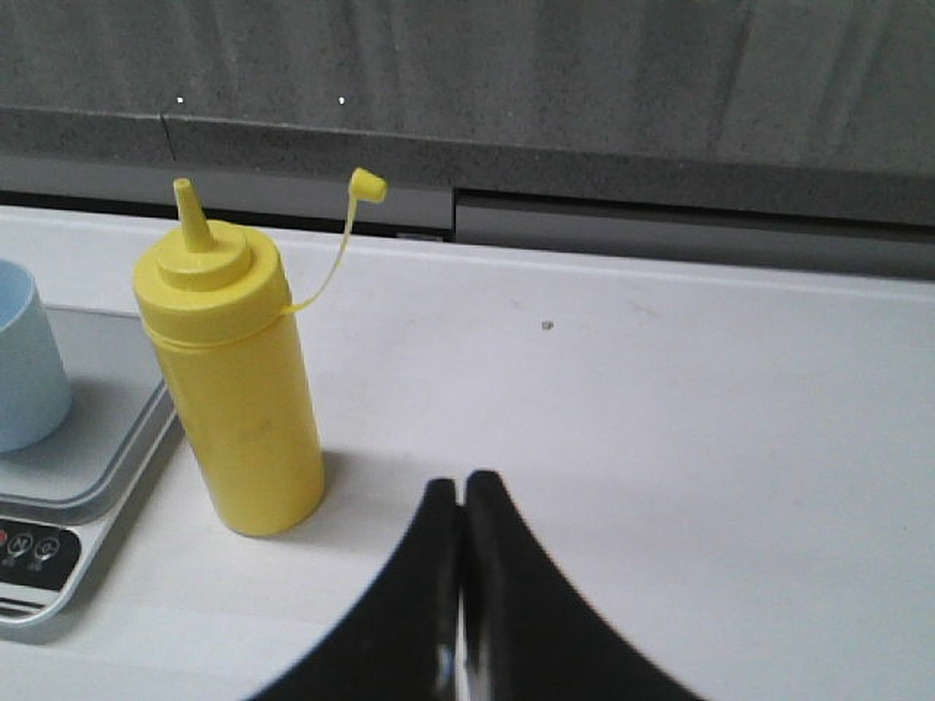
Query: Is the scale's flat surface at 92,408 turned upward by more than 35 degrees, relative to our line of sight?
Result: yes
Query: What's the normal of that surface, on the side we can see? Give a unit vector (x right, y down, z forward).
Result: [0.00, -0.71, -0.70]
